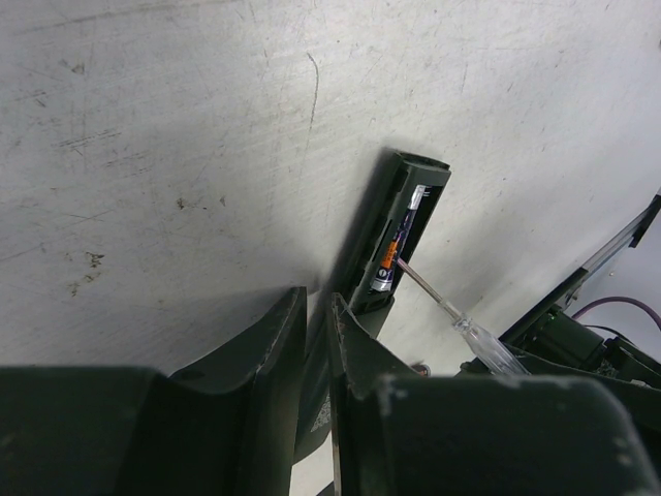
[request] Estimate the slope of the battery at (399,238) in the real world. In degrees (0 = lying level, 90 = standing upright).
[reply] 4 degrees
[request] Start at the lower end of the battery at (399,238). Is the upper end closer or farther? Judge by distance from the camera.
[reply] closer
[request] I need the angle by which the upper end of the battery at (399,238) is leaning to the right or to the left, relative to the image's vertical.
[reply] to the right by 23 degrees
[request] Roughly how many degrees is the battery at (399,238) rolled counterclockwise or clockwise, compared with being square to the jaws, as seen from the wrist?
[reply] clockwise by 23 degrees
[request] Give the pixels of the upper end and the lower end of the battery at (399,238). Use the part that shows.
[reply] (422,185) and (377,290)
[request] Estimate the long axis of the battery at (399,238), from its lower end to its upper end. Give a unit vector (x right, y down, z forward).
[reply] x=0.34, y=-0.90, z=-0.29
